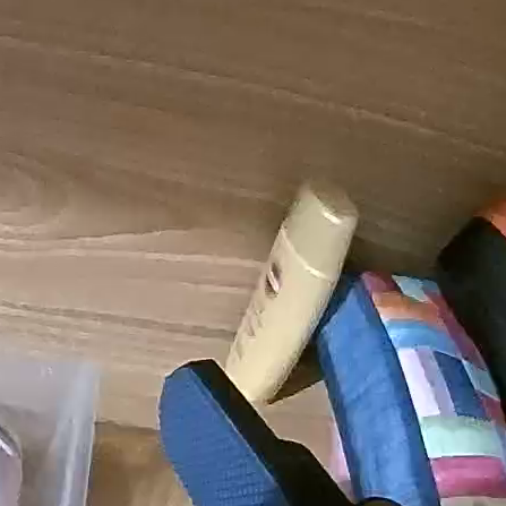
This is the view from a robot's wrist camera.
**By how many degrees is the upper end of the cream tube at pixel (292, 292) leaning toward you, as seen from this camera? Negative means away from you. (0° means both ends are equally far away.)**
31

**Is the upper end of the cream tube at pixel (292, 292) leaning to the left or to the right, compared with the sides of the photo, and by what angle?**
23 deg to the right

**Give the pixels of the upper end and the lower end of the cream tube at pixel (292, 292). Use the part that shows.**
(334, 186) and (243, 396)

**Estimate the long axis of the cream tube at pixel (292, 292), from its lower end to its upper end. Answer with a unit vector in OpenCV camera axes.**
x=0.31, y=-0.82, z=-0.48

